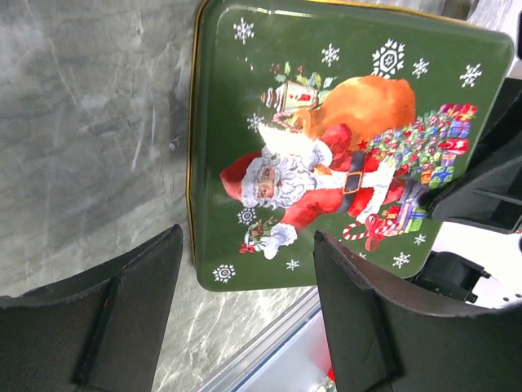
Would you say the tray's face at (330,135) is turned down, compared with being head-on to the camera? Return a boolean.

true

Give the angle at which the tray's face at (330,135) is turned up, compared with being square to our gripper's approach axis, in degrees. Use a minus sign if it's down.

20

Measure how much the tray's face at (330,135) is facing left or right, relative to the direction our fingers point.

right by 16 degrees

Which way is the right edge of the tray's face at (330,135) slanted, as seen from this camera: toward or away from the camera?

away from the camera

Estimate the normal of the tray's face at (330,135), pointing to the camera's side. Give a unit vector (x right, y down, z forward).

(0.25, 0.49, -0.83)

